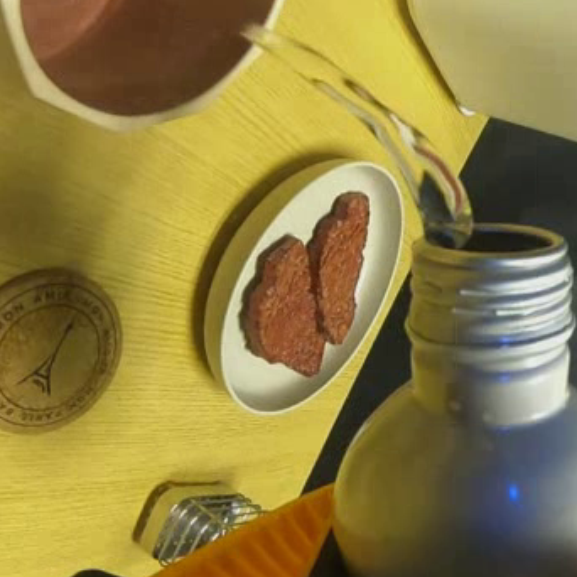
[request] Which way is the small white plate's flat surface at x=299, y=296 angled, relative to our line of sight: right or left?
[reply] Right.
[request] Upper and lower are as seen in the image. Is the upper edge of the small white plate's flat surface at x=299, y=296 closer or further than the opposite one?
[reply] Closer.
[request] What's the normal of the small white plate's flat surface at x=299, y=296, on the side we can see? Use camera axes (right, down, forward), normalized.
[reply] x=0.78, y=0.29, z=-0.56
